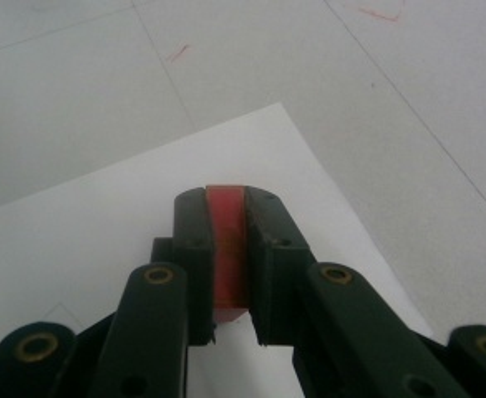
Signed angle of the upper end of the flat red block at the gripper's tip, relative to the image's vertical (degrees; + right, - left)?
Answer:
-2
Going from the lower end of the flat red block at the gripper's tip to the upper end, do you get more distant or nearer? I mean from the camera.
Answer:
More distant
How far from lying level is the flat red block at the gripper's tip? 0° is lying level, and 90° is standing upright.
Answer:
6°
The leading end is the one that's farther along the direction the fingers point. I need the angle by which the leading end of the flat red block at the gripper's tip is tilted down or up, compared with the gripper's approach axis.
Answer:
Up by 44°
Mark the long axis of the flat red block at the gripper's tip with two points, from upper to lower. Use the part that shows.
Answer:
(227, 185) and (232, 322)
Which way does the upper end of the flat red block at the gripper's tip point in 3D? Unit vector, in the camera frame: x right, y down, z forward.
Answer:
x=-0.05, y=-0.87, z=0.48
